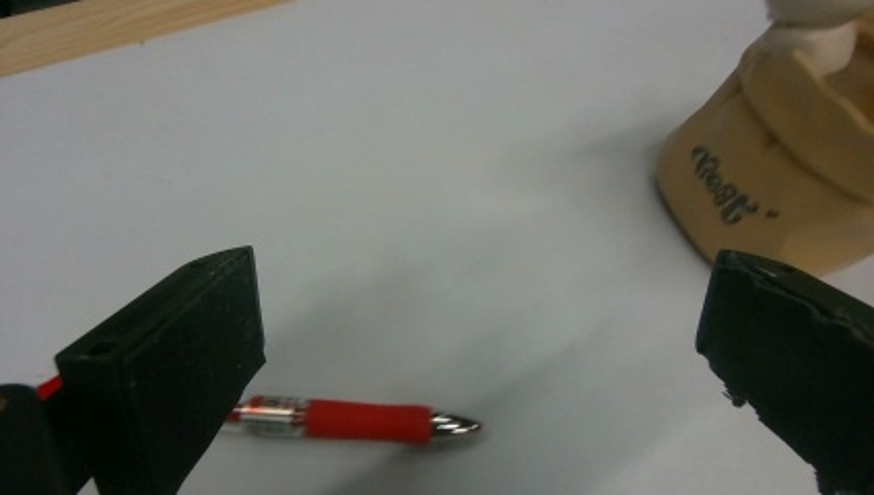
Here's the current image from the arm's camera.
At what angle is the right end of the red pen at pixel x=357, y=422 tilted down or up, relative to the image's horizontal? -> Down by 4°.
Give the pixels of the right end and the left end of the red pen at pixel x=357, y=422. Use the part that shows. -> x=479, y=429 and x=227, y=413
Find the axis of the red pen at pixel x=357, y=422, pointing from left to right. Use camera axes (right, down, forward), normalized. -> [1.00, 0.08, 0.04]
